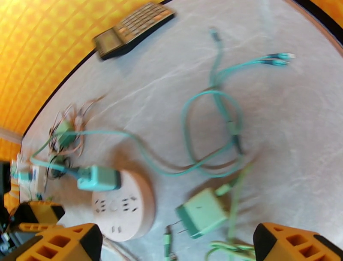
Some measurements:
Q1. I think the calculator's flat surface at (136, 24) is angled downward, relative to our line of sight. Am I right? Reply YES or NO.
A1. NO

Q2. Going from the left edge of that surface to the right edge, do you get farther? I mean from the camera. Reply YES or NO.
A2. NO

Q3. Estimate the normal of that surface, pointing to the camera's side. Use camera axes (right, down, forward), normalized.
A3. [-0.38, -0.35, -0.86]

